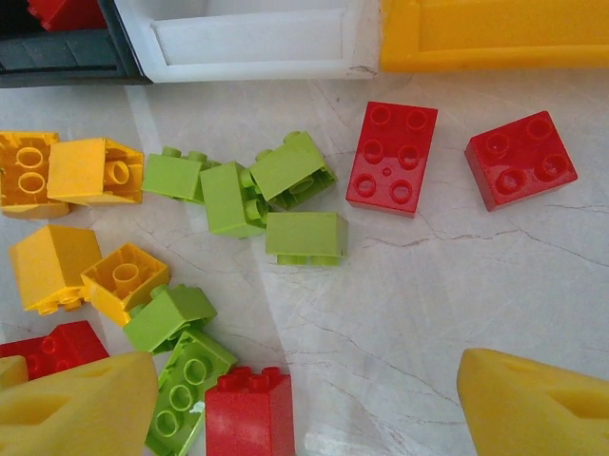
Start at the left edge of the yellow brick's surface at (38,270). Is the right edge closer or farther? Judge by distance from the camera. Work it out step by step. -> Normal (right, down, forward): (-0.29, -0.11, -0.95)
Result: closer
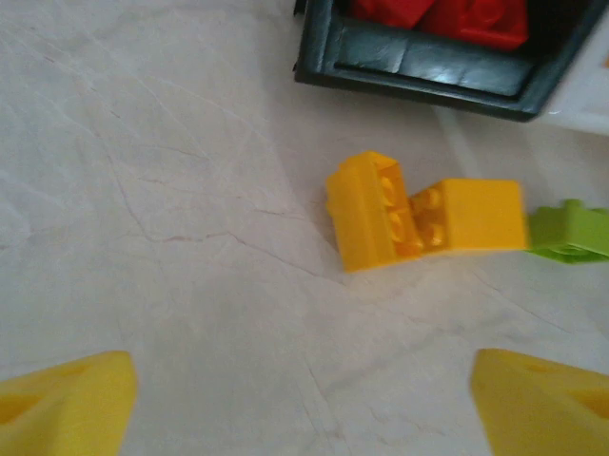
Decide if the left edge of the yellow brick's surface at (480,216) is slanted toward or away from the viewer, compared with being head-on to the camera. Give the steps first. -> Normal (right, down, forward): (0.19, -0.16, -0.97)
Result: toward
